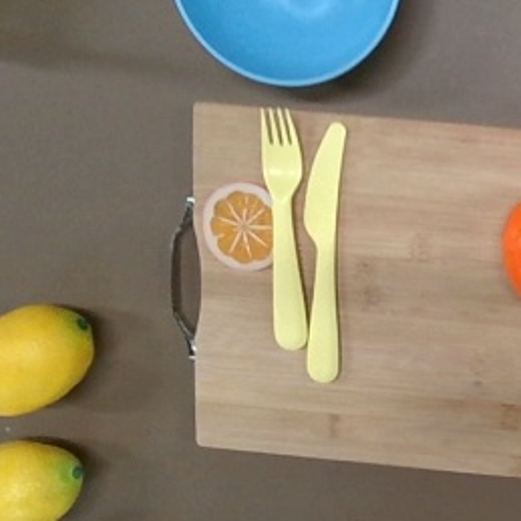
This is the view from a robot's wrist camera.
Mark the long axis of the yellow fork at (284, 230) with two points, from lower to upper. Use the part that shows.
(290, 349) and (278, 109)
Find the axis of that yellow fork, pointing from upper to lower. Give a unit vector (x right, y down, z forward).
x=0.05, y=0.98, z=0.17
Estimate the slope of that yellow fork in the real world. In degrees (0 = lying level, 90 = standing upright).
0°
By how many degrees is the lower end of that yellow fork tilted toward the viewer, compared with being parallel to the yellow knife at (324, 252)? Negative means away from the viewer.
0
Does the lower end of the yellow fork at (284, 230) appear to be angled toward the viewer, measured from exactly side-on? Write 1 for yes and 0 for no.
0
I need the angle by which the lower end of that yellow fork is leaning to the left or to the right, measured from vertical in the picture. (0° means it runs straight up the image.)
3° to the right
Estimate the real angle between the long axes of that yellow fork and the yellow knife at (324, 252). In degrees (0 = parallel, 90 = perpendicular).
2°
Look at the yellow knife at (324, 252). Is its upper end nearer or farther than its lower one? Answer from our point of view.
Nearer
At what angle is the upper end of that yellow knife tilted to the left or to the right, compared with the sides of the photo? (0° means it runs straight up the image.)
0°
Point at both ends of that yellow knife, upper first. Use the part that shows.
(324, 122) and (323, 381)
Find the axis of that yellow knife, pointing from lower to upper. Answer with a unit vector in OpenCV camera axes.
x=-0.01, y=-0.98, z=-0.18
